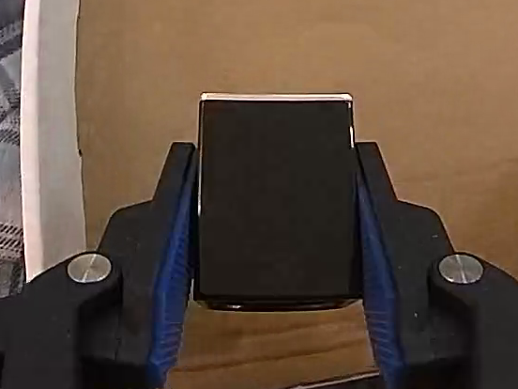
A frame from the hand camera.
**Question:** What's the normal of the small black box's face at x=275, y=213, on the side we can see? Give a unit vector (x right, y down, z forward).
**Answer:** (-0.03, -0.20, -0.98)

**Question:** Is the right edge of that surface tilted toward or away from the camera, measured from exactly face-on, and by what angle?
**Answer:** 0°

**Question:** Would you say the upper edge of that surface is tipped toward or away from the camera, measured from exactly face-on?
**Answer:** away from the camera

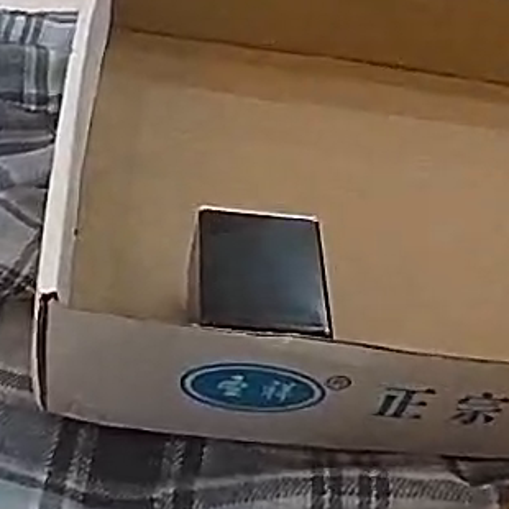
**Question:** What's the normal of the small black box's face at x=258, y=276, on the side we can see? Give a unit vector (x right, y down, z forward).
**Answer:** (0.16, -0.73, -0.67)

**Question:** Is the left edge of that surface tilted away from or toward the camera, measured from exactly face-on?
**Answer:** toward the camera

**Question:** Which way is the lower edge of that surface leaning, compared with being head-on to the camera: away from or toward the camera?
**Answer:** toward the camera

